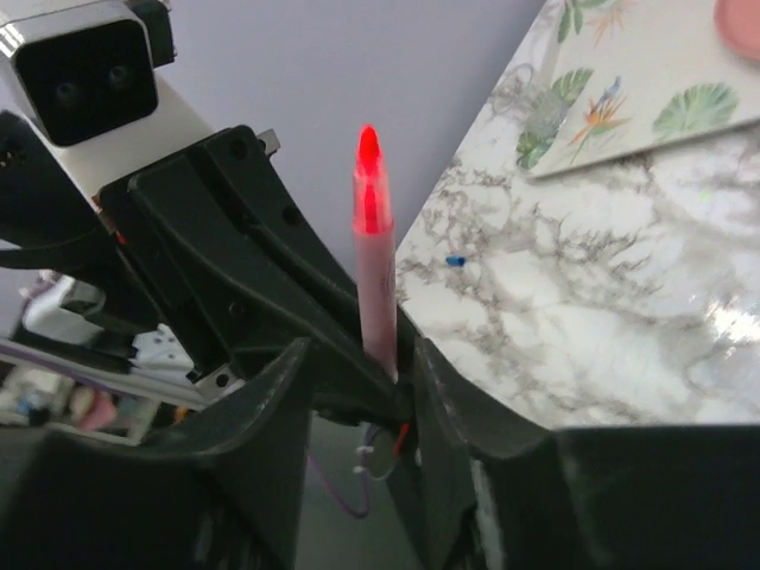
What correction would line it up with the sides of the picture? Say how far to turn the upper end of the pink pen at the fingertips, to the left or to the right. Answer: turn it 3° right
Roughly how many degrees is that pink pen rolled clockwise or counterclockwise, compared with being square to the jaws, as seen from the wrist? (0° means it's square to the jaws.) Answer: 1° CCW
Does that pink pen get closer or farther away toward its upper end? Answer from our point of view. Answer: closer
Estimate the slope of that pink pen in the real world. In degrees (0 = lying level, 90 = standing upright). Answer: 37°
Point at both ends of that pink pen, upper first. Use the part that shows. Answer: <368, 126> and <381, 380>
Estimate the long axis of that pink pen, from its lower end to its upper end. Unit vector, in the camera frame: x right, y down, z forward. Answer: (-0.03, -0.69, -0.72)
